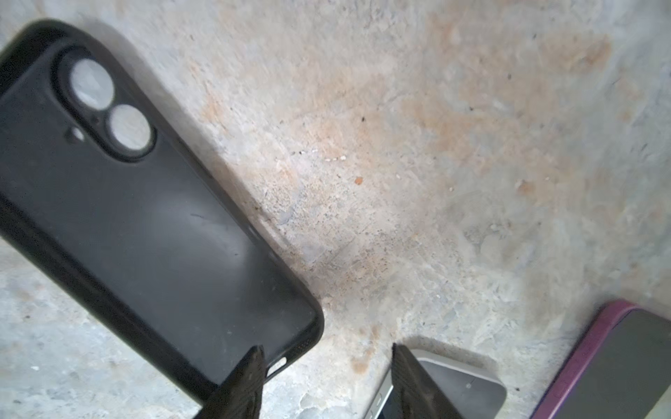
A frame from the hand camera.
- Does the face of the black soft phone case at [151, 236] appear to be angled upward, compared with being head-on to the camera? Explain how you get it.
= Normal (right, down, forward): (0.16, 0.17, -0.97)
Result: nope
